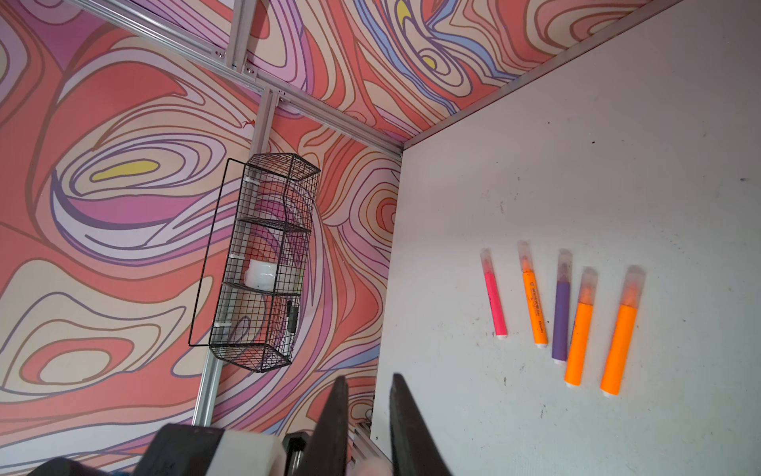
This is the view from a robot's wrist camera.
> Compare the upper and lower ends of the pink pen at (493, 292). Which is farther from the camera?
the upper end
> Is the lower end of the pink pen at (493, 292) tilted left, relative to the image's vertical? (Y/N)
N
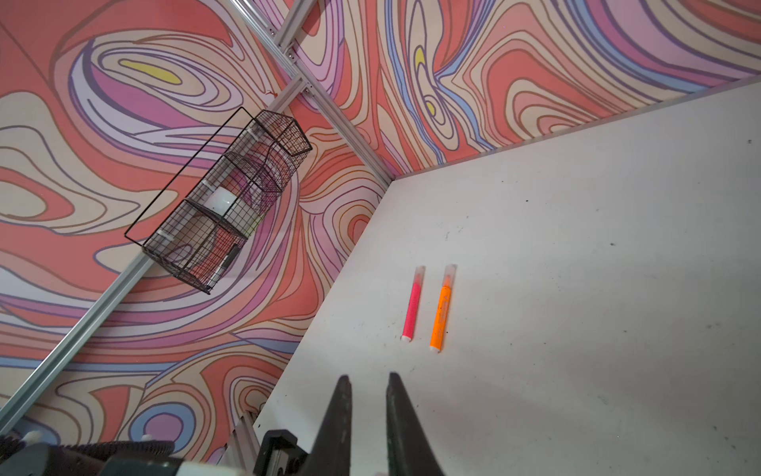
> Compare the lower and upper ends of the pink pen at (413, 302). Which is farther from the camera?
the upper end
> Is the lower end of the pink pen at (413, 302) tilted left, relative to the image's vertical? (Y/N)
Y
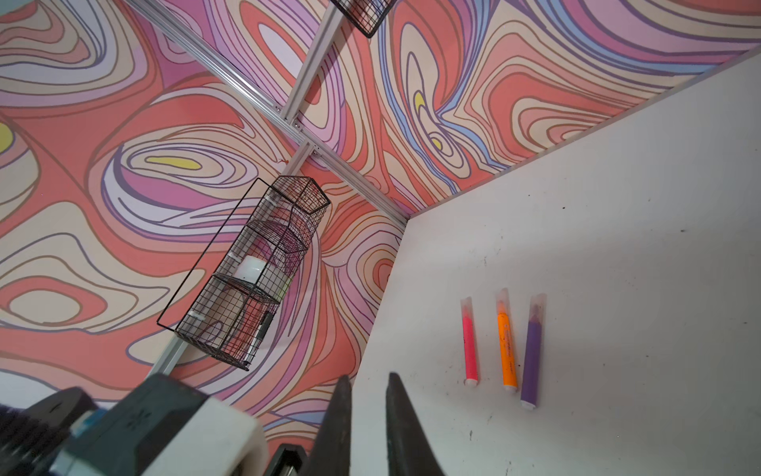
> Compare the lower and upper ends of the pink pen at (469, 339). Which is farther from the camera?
the upper end
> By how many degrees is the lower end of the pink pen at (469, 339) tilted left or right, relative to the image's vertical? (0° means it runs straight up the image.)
right by 4 deg
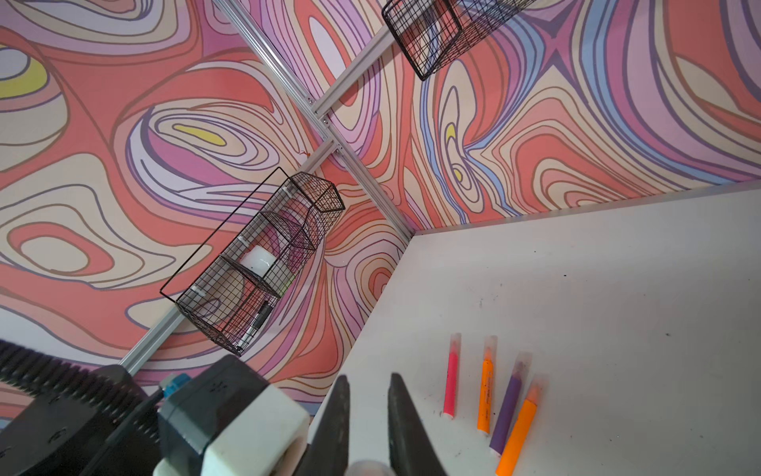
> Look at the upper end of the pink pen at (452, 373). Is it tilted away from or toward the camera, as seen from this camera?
away from the camera
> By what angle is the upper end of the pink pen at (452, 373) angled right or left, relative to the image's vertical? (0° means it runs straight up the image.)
right by 5 deg
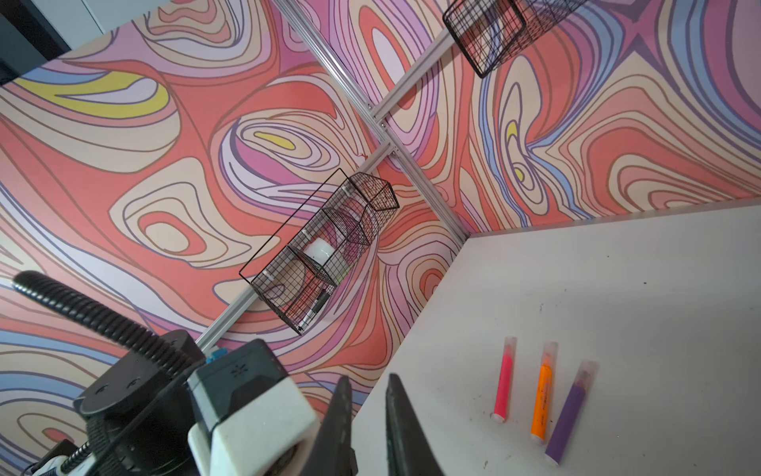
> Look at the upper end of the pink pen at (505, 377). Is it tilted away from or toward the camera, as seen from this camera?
away from the camera
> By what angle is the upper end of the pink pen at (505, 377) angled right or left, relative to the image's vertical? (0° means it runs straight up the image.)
right by 8 deg
